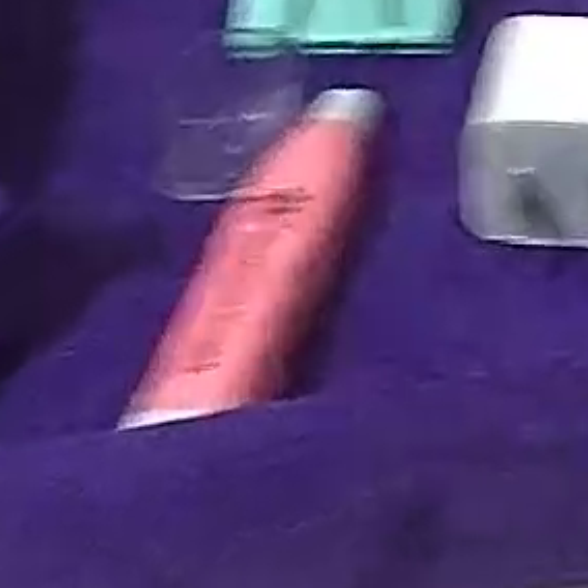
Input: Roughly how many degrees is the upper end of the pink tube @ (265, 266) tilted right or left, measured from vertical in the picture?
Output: 27 degrees right
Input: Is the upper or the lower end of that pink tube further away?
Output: The upper end
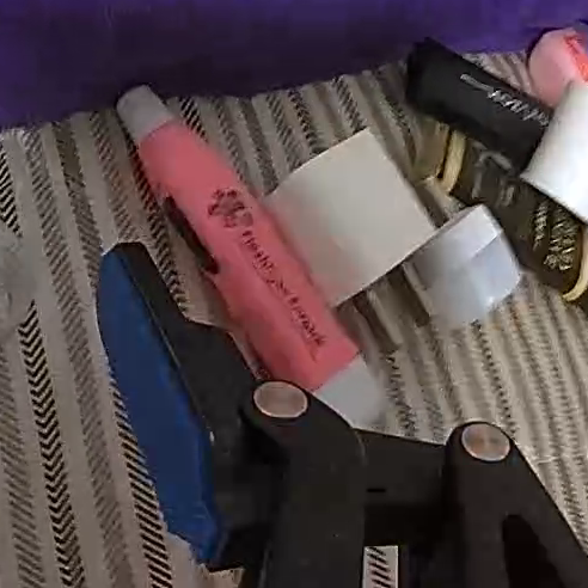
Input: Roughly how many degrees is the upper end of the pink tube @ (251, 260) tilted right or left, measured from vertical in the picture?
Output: 34 degrees left
